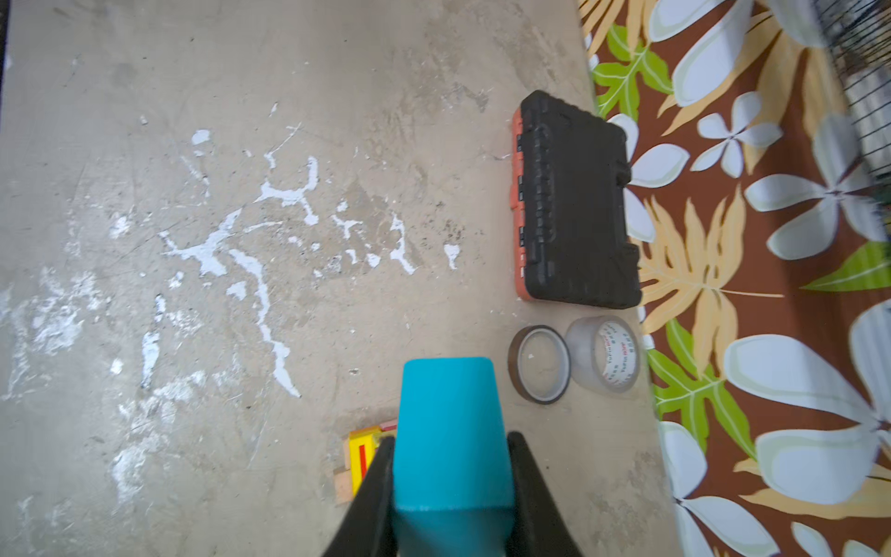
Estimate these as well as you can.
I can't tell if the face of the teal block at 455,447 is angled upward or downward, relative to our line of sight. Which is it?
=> up
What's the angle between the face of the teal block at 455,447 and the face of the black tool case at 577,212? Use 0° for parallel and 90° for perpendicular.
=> 45°
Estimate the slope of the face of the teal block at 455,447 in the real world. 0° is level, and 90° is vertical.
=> 45°
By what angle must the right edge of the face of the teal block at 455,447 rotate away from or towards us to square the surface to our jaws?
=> turn it 1° towards us
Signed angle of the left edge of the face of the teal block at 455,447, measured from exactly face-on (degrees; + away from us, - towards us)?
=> -3
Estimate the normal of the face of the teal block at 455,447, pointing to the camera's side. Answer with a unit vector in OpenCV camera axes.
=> x=0.02, y=-0.78, z=-0.62
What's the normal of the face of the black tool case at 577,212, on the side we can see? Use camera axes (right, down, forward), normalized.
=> x=0.42, y=-0.18, z=-0.89
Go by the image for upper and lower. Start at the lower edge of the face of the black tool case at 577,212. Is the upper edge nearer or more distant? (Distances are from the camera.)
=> more distant
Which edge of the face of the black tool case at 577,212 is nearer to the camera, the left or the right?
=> left
